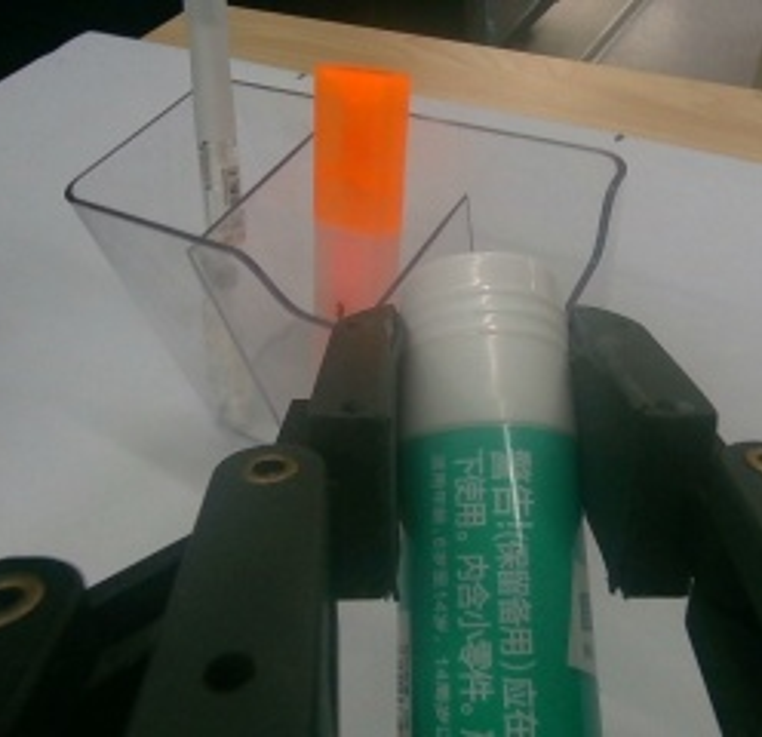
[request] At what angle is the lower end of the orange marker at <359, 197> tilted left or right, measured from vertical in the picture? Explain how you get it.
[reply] Ends: lower <353, 316>; upper <366, 67>
Result: 3 degrees left.
